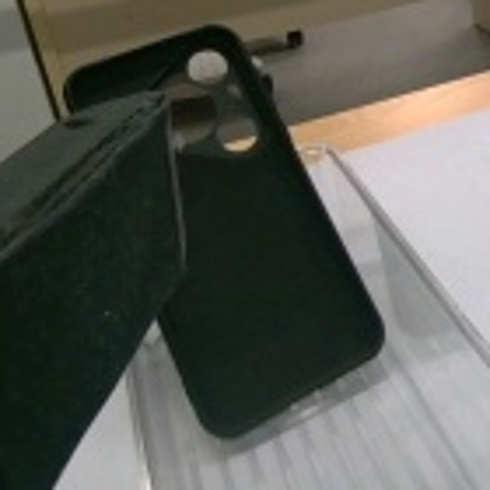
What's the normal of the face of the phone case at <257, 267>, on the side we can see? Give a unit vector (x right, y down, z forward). (0.03, -0.22, -0.97)
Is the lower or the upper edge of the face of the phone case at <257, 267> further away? the upper edge
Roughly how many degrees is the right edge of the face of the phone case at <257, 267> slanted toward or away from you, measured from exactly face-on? away from me by 3°
